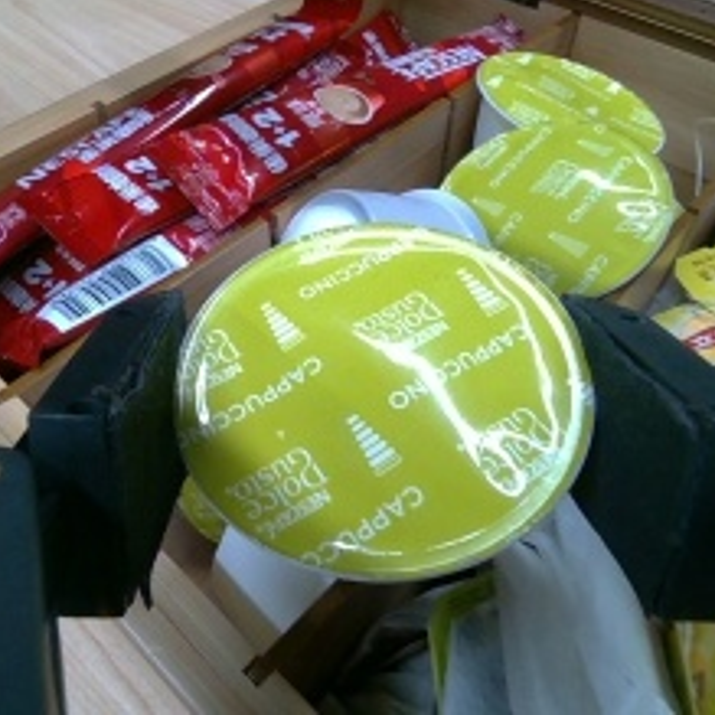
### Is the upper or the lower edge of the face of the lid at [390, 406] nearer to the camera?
lower

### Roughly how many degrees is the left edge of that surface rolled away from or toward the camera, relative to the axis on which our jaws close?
away by 7°

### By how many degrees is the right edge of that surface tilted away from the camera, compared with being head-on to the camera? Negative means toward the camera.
-2

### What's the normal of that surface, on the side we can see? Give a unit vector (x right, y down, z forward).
x=-0.07, y=-0.55, z=-0.83

